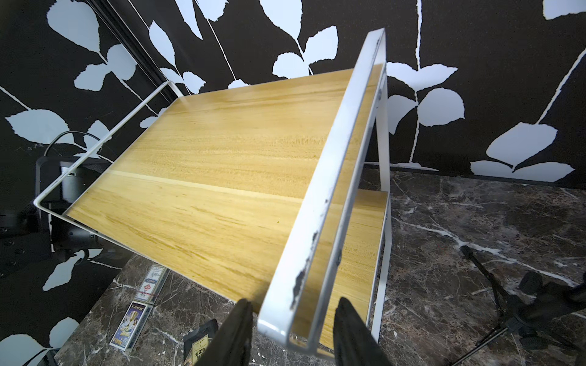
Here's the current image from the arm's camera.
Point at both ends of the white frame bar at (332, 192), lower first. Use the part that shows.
(283, 345) and (385, 28)
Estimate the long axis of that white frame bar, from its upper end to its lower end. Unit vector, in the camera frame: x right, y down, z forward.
[-0.37, 0.78, -0.50]
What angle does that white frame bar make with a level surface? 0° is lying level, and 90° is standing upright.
0°
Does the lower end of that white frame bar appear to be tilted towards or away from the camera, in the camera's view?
towards the camera
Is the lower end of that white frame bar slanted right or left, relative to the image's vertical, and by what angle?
18° left
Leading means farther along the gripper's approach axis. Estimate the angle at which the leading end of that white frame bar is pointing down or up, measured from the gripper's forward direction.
33° up
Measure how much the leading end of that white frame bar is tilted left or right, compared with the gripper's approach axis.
25° right
